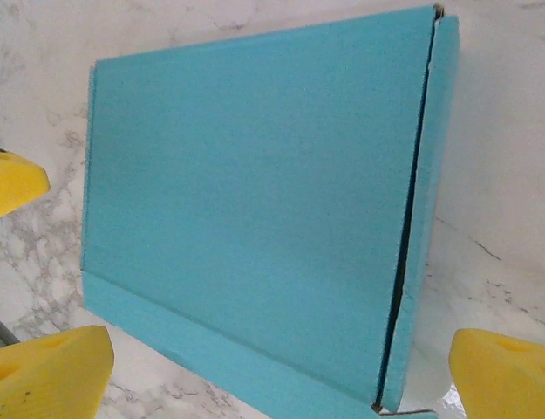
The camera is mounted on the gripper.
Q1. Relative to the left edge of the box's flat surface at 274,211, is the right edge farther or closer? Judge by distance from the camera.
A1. Closer.

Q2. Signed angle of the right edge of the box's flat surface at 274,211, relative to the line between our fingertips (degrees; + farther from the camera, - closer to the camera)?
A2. -33

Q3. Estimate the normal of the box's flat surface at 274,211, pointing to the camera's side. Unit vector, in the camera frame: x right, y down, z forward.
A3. x=-0.57, y=0.03, z=-0.82

